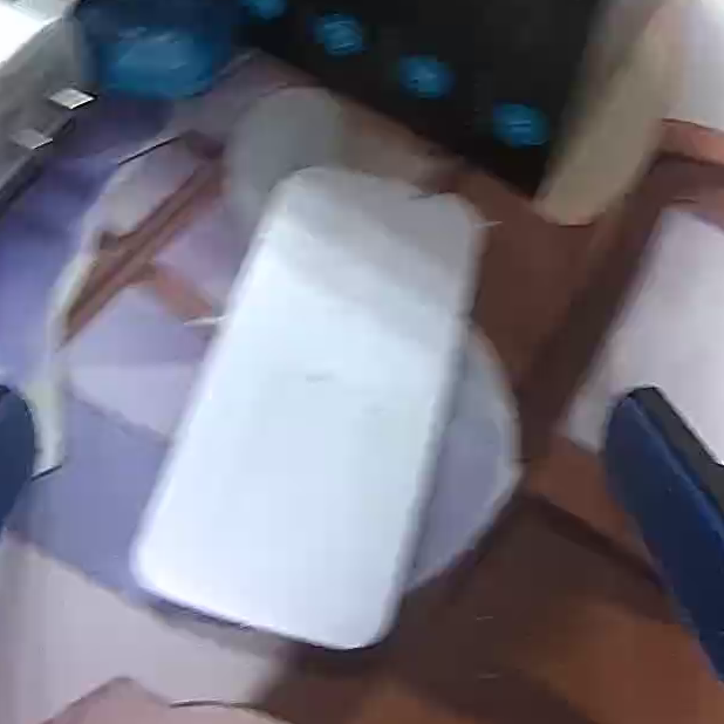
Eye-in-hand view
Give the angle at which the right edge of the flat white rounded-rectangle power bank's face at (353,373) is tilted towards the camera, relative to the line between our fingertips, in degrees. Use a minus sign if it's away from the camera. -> 0
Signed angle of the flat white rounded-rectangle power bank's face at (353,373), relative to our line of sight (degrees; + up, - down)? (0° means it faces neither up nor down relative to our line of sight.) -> 28
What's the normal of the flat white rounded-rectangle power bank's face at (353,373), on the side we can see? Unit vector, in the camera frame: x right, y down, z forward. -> [0.05, -0.48, -0.88]
